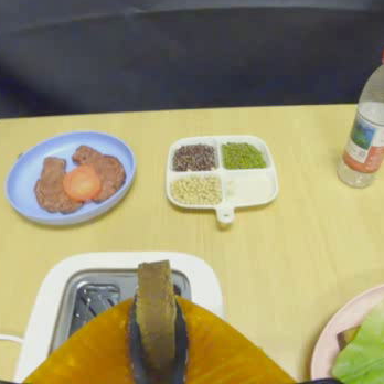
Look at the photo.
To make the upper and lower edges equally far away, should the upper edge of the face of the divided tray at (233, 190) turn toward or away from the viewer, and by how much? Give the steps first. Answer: Normal (right, down, forward): (0.00, -0.65, -0.76)
Result: turn it 41° toward the viewer
